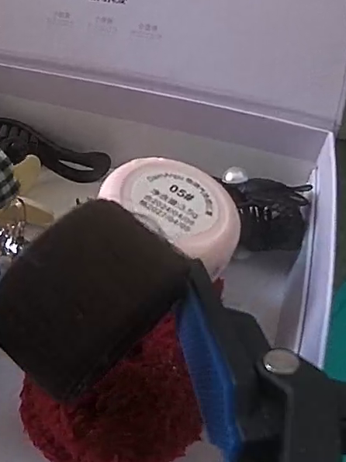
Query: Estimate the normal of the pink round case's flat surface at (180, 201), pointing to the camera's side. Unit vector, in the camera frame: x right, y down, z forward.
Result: x=0.25, y=-0.63, z=-0.73
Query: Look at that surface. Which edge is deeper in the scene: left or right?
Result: right
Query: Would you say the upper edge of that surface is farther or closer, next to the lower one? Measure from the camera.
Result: farther
